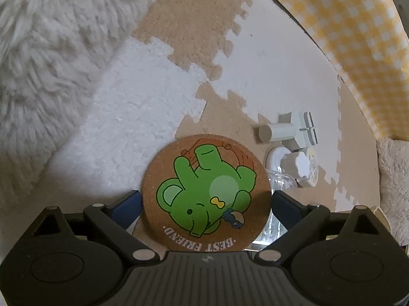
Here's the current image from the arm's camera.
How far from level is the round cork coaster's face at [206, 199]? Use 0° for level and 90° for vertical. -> 24°
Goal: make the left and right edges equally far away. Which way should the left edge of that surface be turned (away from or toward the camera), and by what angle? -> turn it away from the camera by 8°
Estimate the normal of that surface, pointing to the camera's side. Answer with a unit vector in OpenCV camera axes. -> x=0.13, y=-0.25, z=-0.96
